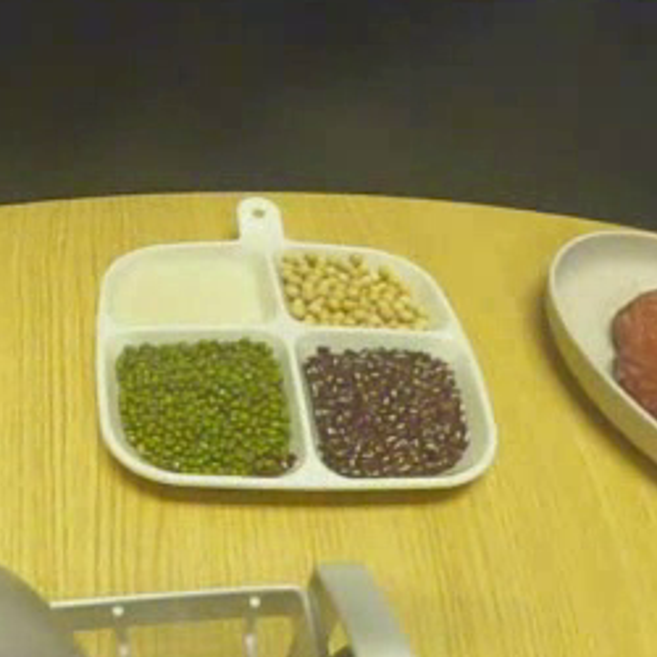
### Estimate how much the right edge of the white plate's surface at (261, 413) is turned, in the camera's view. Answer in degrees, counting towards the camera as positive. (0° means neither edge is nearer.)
-5

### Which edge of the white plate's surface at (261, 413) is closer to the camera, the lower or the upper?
Lower.

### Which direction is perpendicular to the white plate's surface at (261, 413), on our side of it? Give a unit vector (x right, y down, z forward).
x=0.13, y=-0.74, z=-0.66

